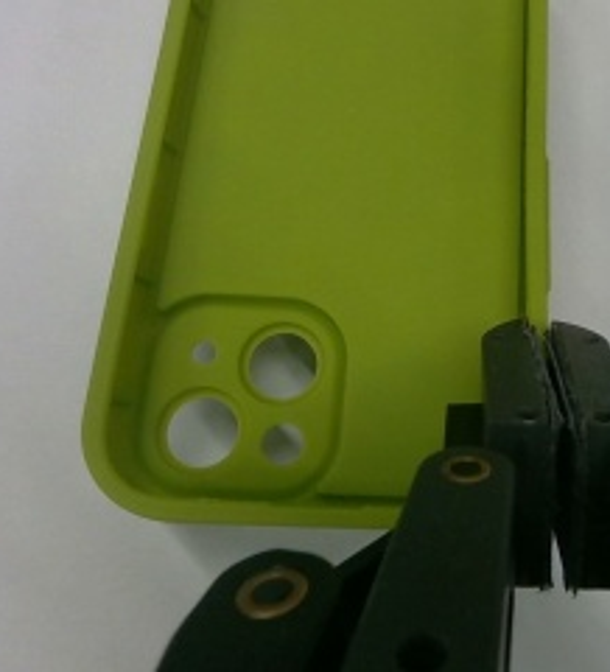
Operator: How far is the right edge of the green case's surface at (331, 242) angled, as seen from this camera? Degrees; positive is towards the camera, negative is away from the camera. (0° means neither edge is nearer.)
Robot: 10
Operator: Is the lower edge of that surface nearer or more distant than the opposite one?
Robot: nearer
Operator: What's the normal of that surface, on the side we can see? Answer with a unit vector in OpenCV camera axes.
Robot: x=-0.20, y=-0.23, z=-0.95
